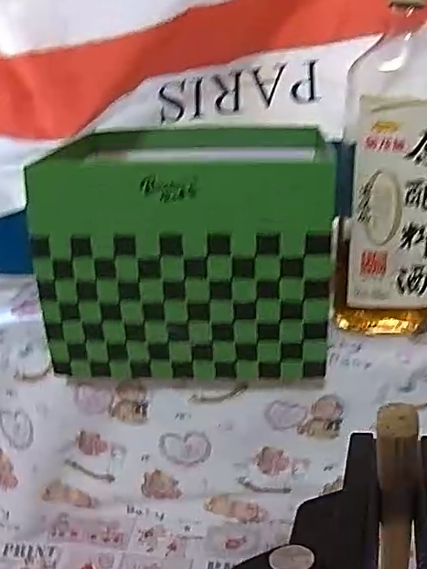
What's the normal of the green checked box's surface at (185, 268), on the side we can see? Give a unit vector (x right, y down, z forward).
(-0.10, 0.40, -0.91)
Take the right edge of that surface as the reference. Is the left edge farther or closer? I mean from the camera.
Farther
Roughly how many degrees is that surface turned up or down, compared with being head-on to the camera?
23° down
